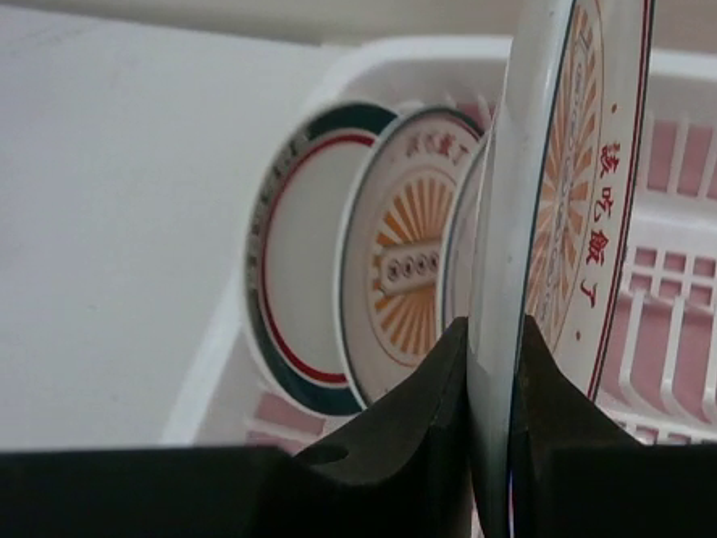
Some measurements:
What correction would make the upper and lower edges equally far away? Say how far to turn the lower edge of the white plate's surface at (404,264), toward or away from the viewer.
turn it toward the viewer by 7°
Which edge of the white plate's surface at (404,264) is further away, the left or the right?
right
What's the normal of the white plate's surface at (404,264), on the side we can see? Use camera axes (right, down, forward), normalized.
[0.79, 0.07, -0.61]
